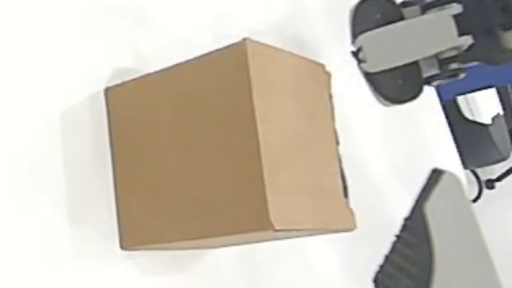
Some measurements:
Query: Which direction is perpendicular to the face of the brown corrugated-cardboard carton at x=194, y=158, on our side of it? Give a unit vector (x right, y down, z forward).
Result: (-0.47, -0.05, -0.88)
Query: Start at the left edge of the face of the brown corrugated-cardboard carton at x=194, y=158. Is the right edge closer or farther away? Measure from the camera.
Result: Closer
